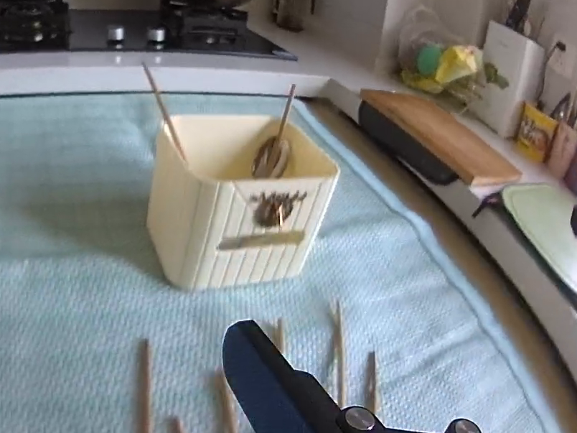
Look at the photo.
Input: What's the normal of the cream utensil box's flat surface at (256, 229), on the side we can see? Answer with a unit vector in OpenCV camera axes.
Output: (0.46, 0.61, -0.65)
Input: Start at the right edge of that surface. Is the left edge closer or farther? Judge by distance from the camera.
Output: Closer.
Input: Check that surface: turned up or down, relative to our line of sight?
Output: Down.
